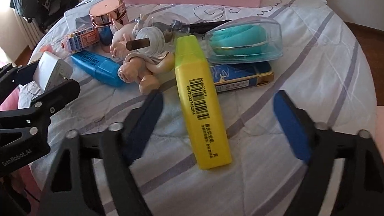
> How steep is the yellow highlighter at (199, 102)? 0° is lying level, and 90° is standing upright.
14 degrees.
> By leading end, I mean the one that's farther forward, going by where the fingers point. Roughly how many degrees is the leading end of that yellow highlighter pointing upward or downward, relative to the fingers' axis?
Upward by 41 degrees.
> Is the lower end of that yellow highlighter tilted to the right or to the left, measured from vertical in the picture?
To the right.
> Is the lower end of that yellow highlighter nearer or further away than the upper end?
Nearer.
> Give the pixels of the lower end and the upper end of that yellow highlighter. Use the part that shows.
(216, 167) and (185, 35)
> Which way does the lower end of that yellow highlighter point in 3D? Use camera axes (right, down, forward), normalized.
x=0.19, y=0.94, z=-0.27
